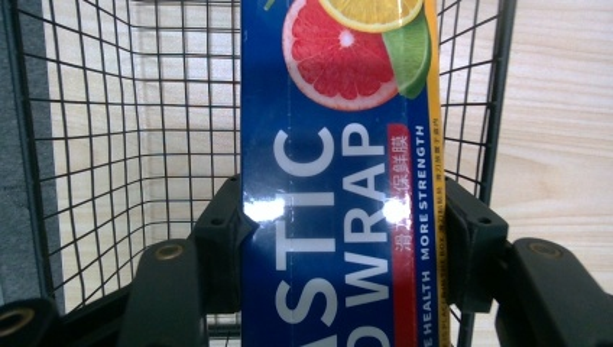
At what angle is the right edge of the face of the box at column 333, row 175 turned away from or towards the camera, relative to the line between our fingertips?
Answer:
Towards by 1°
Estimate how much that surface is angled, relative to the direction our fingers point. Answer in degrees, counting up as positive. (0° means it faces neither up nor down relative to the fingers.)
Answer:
19
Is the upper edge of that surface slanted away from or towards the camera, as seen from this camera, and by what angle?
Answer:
Away by 1°
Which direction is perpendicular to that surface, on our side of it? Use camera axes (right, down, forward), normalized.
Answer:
(-0.01, -0.03, -1.00)
